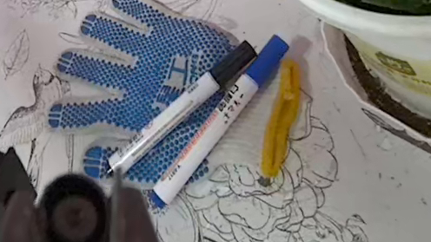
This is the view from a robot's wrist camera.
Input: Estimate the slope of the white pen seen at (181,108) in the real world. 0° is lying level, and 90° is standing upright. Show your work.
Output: Ends: right (251,46); left (109,172)
Axis, left to right (right, down, forward): (0.77, -0.62, -0.16)
Up: (-0.40, -0.36, -0.84)
Result: 3°
